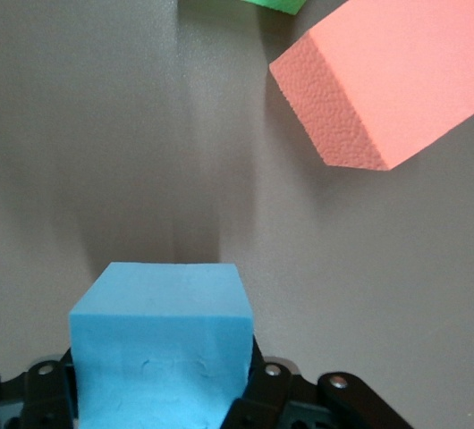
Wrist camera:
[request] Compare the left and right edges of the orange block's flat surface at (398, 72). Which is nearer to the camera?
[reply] left
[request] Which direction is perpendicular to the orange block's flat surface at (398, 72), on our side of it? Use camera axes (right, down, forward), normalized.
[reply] x=0.13, y=0.17, z=-0.98
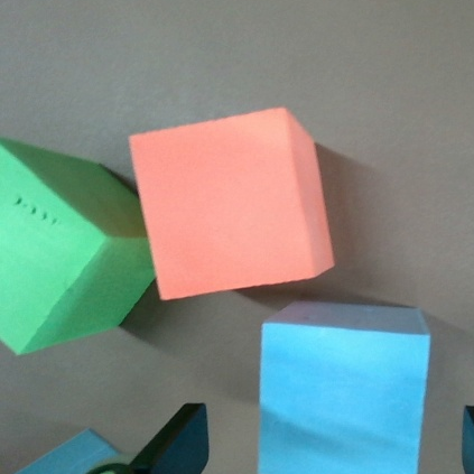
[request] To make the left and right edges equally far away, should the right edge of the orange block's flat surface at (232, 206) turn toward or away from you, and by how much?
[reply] turn it away from me by 21 deg
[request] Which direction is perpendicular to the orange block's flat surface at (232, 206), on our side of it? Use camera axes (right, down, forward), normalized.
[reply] x=-0.35, y=0.02, z=-0.94
